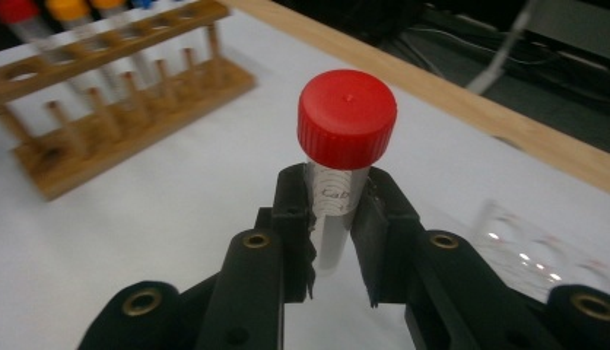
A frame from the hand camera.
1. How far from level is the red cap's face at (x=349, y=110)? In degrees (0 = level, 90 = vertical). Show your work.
Normal (right, down, forward): (0.07, -0.52, -0.85)
Up: (0.06, -0.63, -0.78)
Result: 8°.
